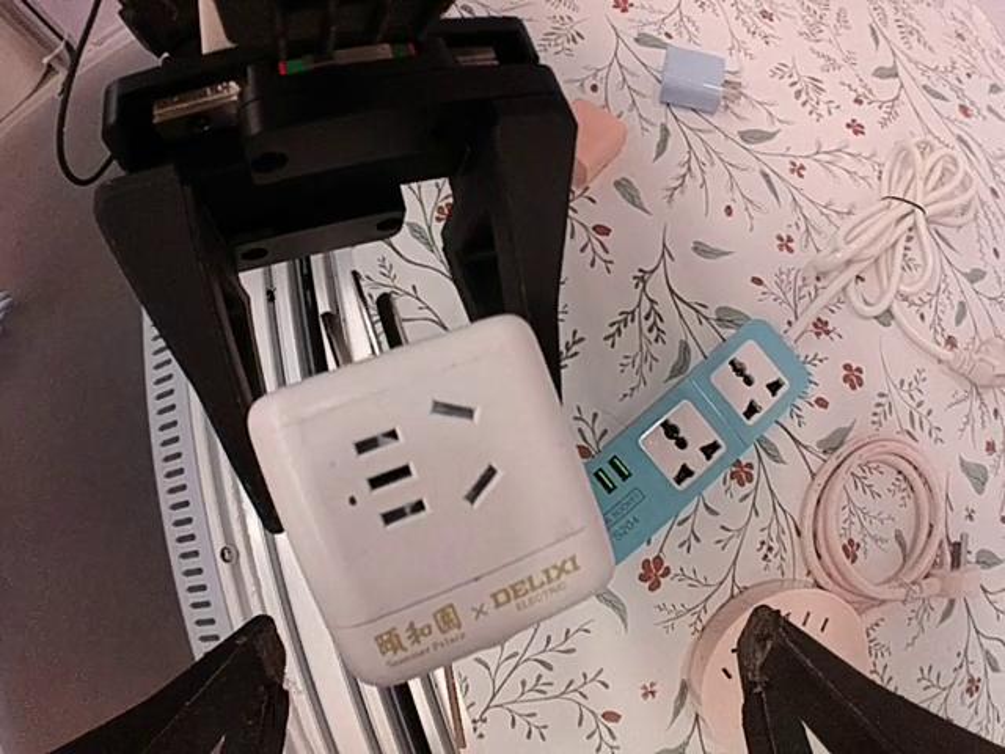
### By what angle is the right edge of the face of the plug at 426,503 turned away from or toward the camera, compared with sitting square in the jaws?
16 degrees away

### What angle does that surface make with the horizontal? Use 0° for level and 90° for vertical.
21 degrees

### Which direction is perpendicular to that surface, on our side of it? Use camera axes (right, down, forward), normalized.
[0.26, -0.16, -0.95]

